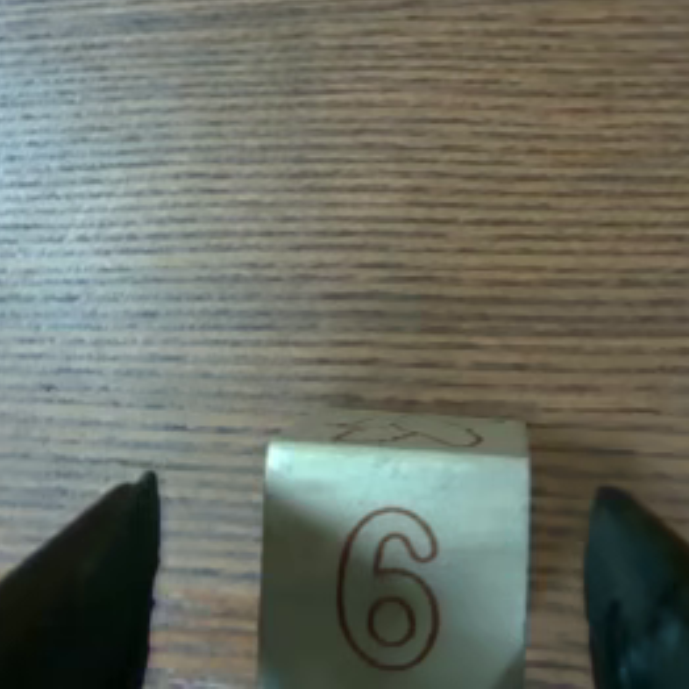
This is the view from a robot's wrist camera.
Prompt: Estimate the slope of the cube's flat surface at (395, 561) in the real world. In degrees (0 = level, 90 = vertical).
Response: 3°

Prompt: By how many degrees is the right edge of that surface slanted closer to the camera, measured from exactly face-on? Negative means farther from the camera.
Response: 7

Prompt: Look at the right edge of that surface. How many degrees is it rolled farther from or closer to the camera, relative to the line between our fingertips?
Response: 8° closer

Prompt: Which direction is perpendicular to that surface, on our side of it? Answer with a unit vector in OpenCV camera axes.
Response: (-0.18, 0.02, -0.98)

